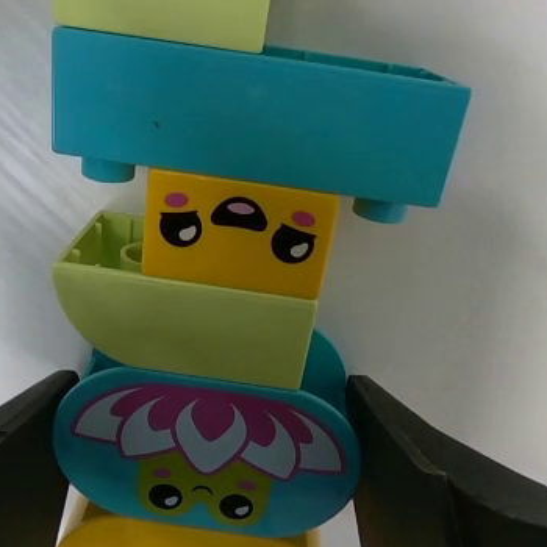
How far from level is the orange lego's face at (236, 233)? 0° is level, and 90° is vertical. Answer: 5 degrees
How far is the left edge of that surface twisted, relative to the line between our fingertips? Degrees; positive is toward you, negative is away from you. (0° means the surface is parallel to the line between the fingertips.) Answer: -3
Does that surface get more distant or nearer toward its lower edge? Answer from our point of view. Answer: more distant
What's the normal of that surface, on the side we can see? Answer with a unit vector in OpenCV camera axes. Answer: [-0.01, 0.47, -0.88]
